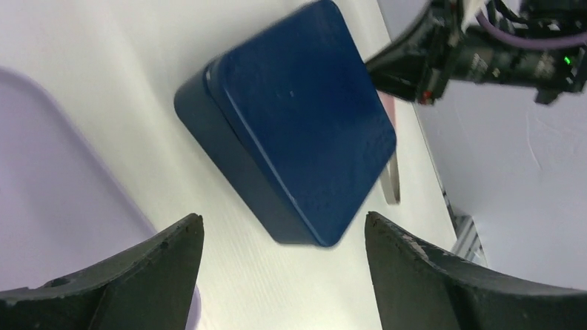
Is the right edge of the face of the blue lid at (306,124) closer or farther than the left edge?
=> farther
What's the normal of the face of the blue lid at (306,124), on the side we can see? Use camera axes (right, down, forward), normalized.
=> x=0.68, y=-0.14, z=-0.71
